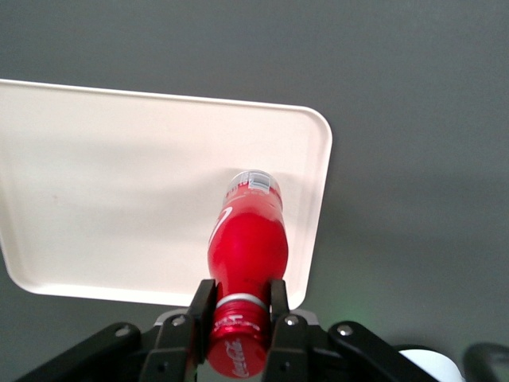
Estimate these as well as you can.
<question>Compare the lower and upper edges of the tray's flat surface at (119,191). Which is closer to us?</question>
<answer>Upper.</answer>
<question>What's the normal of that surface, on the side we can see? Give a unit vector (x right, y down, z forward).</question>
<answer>[-0.04, 0.38, -0.92]</answer>
